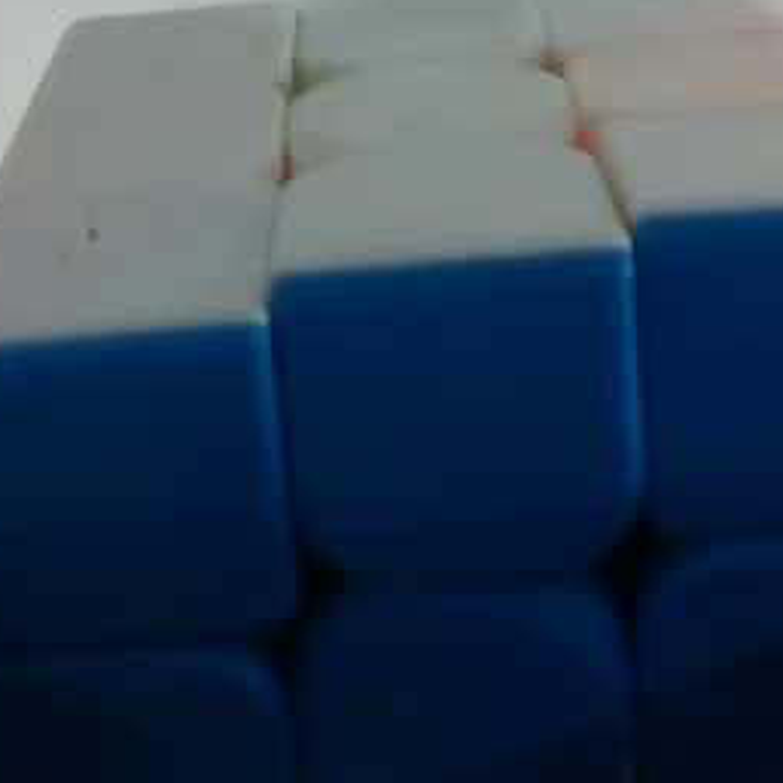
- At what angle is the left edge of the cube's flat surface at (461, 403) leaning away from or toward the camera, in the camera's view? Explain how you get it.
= Normal (right, down, forward): [0.04, 0.42, -0.91]
Result: toward by 5°
